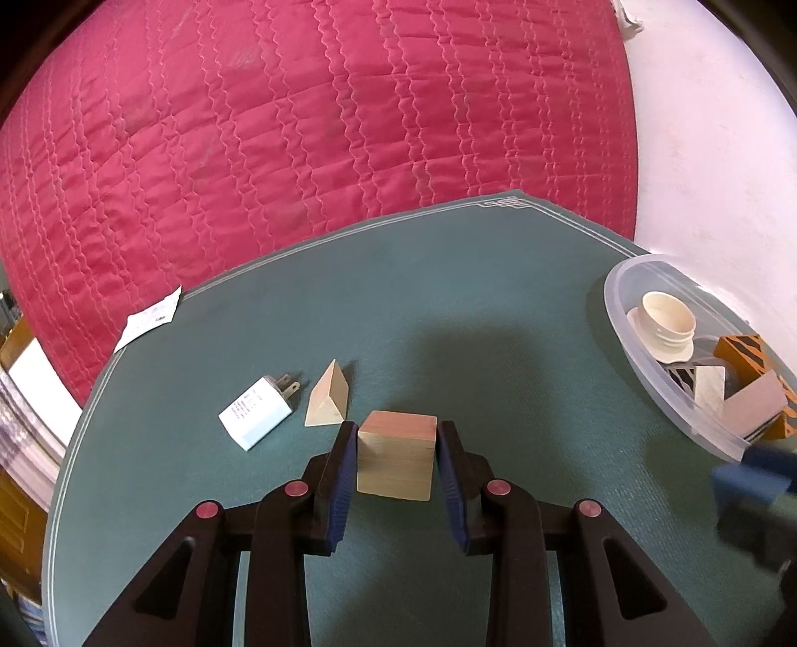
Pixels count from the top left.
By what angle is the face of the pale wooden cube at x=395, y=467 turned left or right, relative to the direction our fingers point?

left by 14 degrees

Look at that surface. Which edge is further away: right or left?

left

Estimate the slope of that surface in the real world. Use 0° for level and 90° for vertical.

54 degrees

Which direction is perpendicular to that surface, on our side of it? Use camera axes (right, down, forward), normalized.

x=-0.23, y=0.03, z=-0.97

